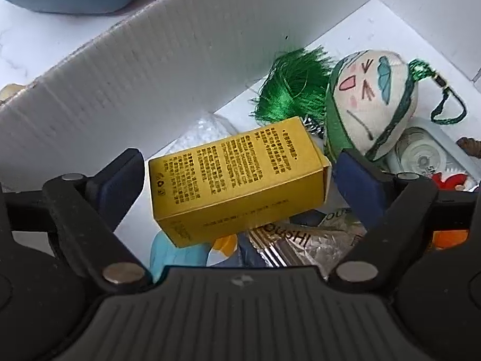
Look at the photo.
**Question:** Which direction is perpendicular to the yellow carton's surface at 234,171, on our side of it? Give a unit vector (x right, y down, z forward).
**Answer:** (-0.18, -0.51, -0.84)

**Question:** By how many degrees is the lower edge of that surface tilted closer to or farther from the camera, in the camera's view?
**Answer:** closer by 33°

